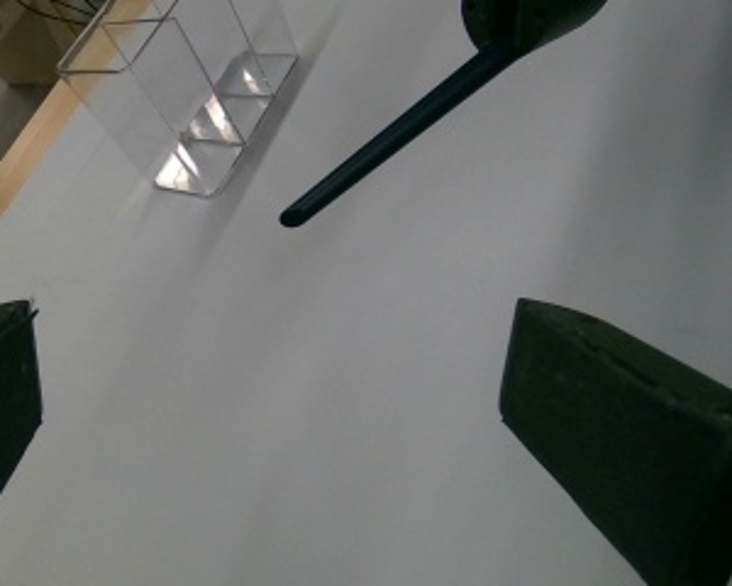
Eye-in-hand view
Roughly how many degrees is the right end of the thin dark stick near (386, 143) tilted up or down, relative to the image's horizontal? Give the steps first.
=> Ends: right (511, 45); left (283, 225)
Result: Up by 38 degrees
